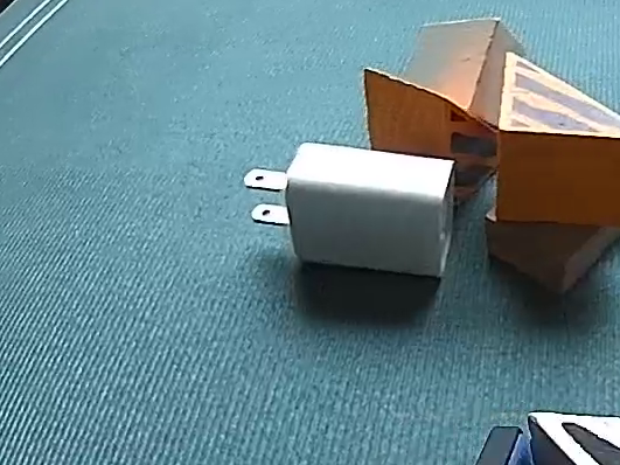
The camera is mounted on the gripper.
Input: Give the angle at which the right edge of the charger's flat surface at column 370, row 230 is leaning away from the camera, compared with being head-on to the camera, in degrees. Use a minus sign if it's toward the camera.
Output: -17
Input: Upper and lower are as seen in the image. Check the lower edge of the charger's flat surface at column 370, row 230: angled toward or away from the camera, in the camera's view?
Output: away
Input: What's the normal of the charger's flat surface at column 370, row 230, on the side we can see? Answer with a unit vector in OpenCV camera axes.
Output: (-0.29, 0.62, -0.73)
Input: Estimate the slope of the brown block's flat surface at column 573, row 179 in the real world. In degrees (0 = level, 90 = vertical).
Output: 84°
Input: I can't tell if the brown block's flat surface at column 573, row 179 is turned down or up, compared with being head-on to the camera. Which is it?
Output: down
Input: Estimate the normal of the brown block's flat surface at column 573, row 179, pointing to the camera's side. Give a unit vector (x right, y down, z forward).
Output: (-0.30, 0.61, -0.73)
